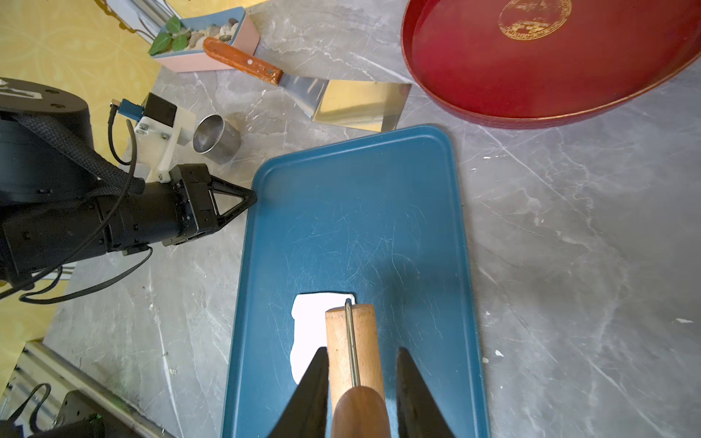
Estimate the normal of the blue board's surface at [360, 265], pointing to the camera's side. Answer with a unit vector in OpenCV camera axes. x=-0.37, y=-0.31, z=-0.88
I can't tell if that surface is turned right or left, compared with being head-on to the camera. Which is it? Left
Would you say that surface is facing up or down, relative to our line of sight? Up
